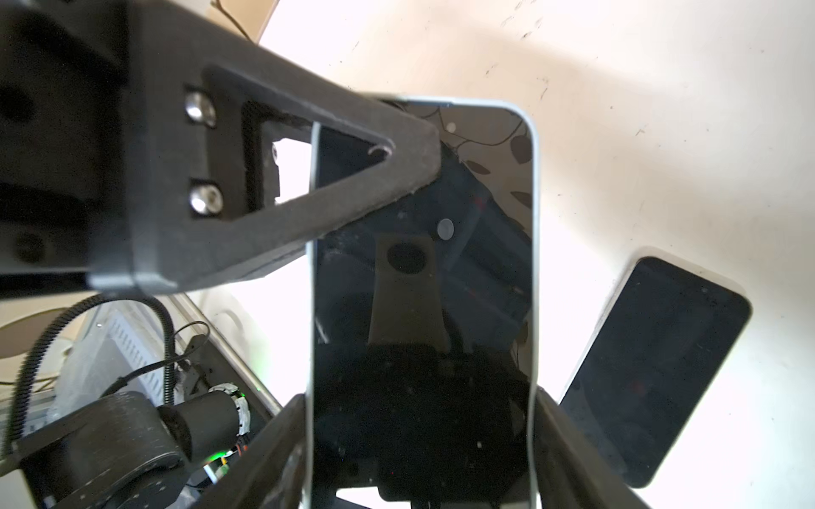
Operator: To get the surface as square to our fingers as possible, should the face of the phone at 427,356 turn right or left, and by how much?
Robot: turn it left by 1°
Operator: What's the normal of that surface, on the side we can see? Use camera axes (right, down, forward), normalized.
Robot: x=-0.01, y=-0.02, z=-1.00
